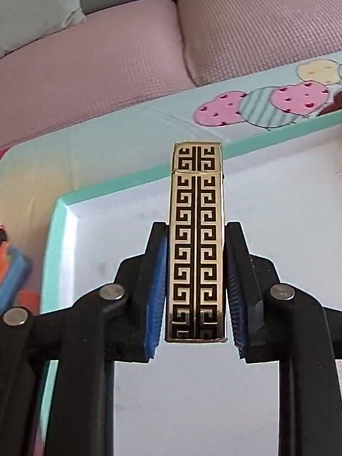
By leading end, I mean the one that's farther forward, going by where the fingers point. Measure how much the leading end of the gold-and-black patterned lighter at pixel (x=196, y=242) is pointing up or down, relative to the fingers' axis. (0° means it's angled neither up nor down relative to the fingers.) 38° up
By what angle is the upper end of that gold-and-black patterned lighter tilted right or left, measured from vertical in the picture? 1° right
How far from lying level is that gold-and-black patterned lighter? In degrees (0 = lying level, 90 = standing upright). 8°
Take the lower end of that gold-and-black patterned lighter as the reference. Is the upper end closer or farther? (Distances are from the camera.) farther
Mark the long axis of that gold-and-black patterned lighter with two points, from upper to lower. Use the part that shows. (x=198, y=141) and (x=194, y=343)
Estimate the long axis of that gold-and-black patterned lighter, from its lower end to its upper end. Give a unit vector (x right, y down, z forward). x=0.06, y=-0.92, z=0.38
